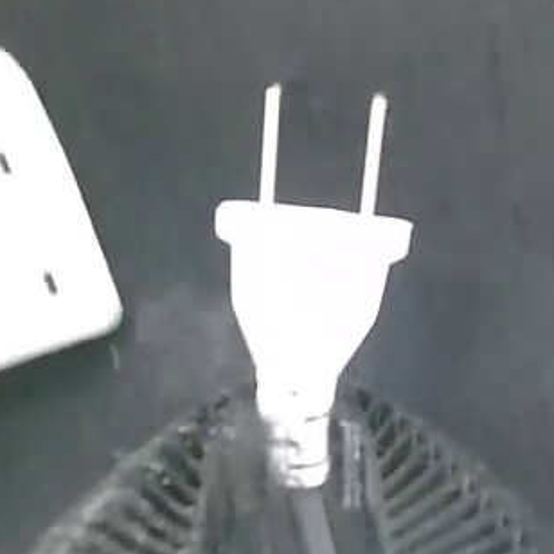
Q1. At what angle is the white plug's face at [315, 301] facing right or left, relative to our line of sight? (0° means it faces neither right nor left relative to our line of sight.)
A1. 6 deg left

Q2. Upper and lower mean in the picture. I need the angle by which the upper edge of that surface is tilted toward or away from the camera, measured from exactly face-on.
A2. 27 deg toward

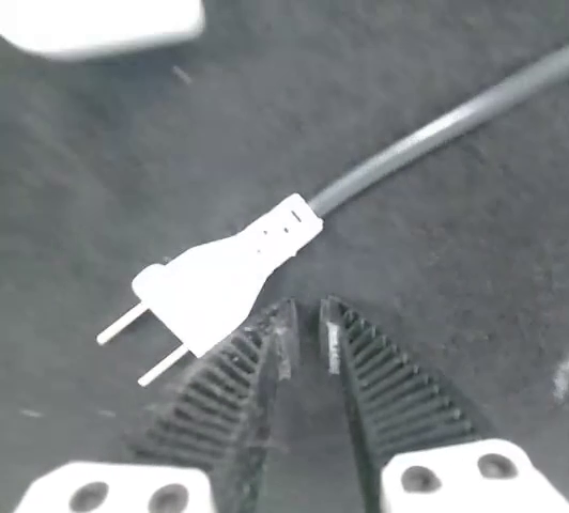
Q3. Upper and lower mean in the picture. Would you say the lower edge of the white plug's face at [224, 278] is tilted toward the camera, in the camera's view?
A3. No

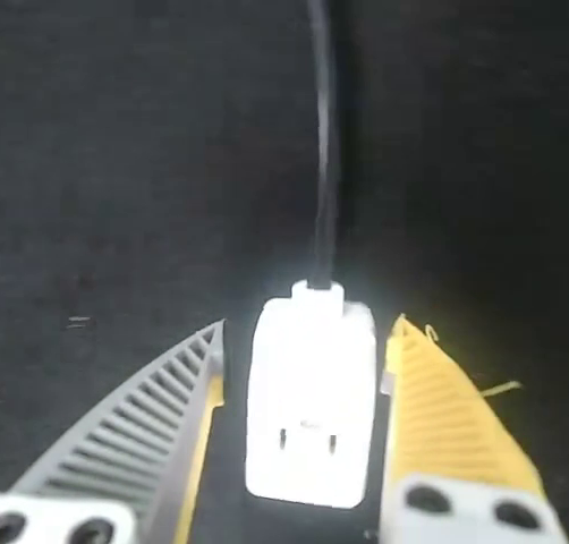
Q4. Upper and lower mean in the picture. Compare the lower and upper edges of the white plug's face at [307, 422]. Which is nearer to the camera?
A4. Upper

